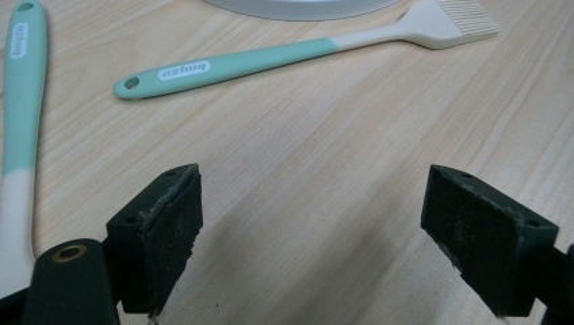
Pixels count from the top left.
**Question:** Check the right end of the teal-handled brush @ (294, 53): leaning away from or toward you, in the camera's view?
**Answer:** Away from me.

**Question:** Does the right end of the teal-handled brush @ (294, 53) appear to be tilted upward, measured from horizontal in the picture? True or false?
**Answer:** True.

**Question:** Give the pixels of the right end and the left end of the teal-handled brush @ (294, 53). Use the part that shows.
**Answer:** (500, 11) and (113, 91)

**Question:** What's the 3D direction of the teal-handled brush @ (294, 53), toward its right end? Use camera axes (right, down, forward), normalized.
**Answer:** x=0.95, y=-0.26, z=0.16

